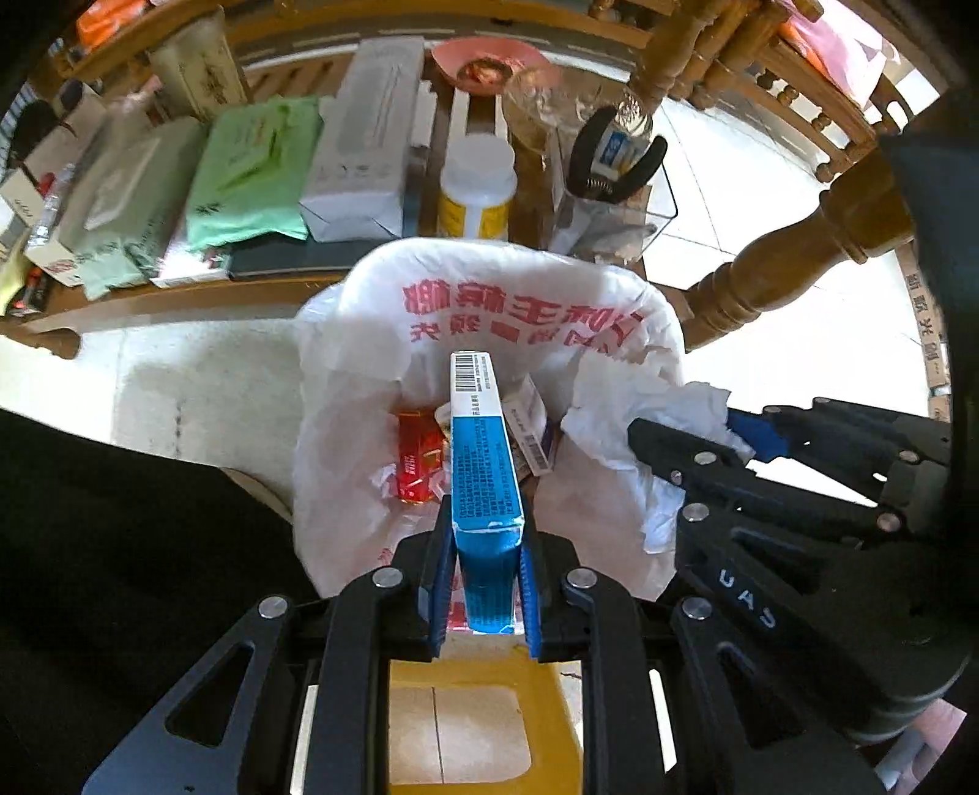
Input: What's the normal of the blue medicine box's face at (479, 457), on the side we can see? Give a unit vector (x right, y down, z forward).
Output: x=-0.03, y=-0.87, z=-0.50
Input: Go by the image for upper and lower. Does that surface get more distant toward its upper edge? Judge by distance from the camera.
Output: yes
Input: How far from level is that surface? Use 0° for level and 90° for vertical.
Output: 51 deg
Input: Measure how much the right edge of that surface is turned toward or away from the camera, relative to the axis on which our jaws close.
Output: 3 deg toward
